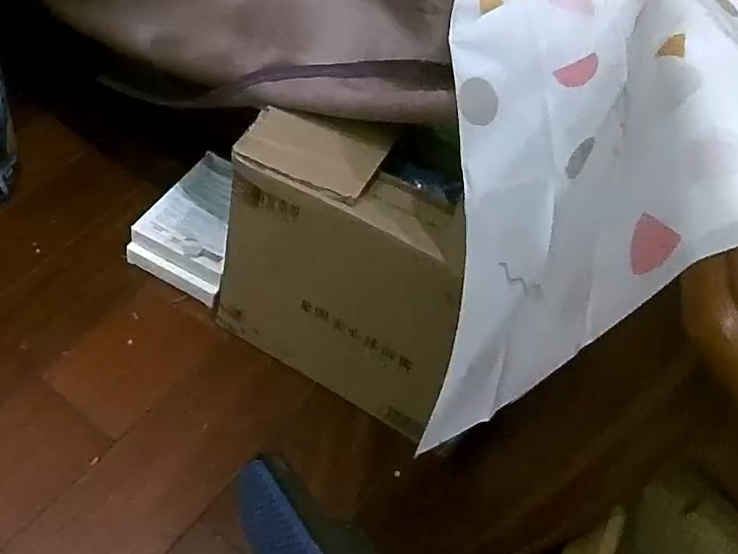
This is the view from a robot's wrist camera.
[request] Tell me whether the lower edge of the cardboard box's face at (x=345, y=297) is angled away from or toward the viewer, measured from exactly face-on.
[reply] away
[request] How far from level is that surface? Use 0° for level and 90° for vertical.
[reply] 90 deg
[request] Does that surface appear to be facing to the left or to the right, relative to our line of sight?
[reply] left
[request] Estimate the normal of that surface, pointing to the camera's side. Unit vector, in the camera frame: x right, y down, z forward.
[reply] (-0.38, 0.62, -0.69)
